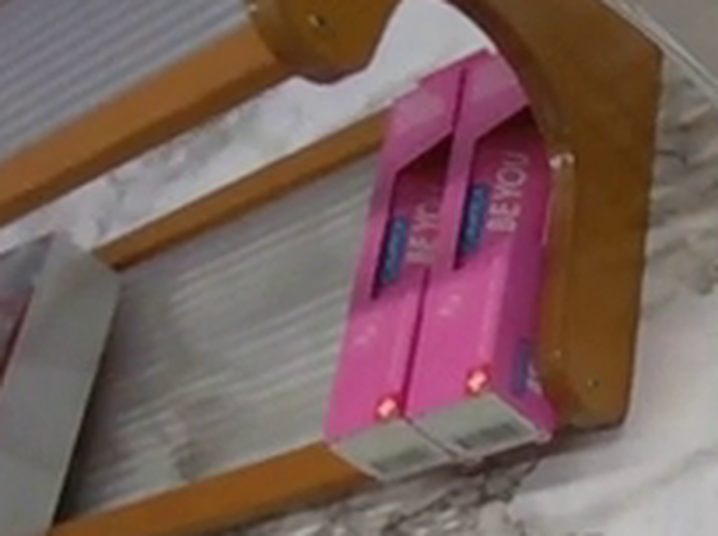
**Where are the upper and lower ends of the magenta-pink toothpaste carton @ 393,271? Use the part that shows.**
436,58 and 352,474

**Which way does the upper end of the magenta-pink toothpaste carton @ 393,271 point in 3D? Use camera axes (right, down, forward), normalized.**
x=0.18, y=-0.76, z=0.62

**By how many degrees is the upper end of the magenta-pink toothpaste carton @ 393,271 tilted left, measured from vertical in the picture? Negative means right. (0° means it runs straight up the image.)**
-11

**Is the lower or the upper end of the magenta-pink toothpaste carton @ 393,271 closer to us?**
Lower.

